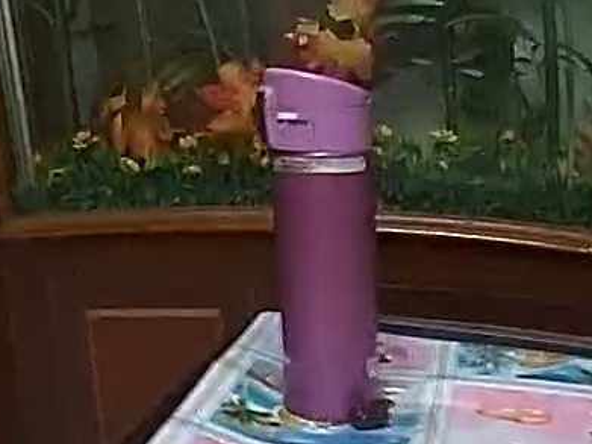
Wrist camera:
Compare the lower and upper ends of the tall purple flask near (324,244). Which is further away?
lower
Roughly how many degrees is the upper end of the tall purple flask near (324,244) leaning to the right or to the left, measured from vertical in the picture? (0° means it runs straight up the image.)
3° left
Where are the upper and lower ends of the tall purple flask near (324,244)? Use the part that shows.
(311,67) and (330,423)
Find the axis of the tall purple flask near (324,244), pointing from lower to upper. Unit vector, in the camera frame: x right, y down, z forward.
[-0.04, -0.98, -0.18]
